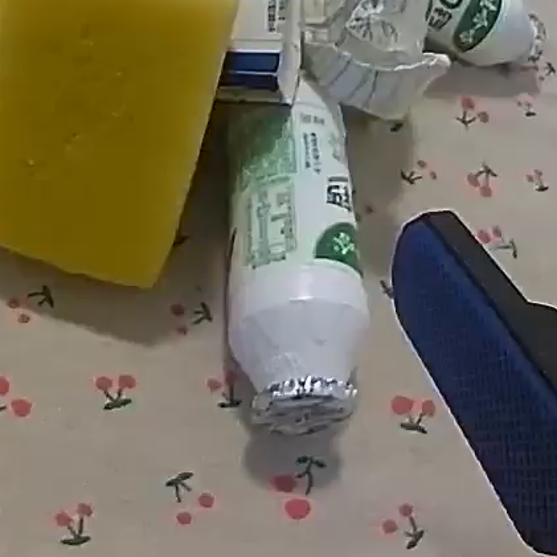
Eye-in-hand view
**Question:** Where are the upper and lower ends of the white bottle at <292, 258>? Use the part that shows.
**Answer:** <281, 82> and <297, 433>

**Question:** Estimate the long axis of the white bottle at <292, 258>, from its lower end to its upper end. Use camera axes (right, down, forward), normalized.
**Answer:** (-0.04, -0.87, 0.50)

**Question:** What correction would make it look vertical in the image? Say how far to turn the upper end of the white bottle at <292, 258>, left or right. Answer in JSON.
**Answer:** {"turn": "right", "degrees": 3}

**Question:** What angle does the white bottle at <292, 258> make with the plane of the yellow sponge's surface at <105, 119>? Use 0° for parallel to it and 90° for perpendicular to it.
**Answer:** 49°

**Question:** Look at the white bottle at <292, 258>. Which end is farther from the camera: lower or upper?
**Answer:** the upper end

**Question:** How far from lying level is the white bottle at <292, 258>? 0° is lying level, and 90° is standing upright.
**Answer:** 4°

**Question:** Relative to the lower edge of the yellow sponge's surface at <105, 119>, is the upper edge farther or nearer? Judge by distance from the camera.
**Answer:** nearer

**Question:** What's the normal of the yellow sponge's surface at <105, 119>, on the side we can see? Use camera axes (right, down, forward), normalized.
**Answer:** (0.01, 0.34, -0.94)

